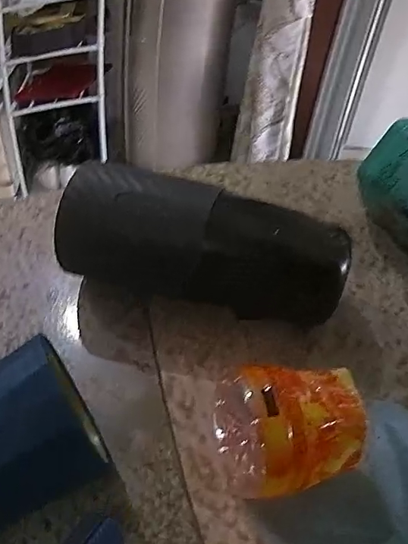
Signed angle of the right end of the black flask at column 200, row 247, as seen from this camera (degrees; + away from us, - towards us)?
-5

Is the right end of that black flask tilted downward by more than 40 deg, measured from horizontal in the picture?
No.

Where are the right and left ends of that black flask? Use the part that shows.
column 342, row 295 and column 57, row 207

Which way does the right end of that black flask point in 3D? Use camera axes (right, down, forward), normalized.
[0.95, 0.30, -0.06]

